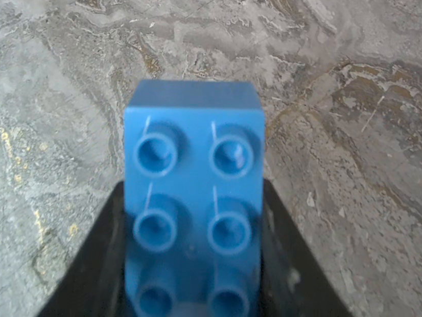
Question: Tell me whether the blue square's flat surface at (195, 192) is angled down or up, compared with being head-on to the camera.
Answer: Down

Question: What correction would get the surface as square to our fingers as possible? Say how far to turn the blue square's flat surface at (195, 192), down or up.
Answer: Turn it 28° down

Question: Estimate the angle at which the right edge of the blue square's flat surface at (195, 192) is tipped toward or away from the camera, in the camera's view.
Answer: 3° away

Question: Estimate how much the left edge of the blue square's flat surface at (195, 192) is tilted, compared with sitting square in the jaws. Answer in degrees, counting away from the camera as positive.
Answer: -3

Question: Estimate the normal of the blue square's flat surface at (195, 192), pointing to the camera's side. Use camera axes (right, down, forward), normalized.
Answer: x=0.08, y=0.36, z=-0.93

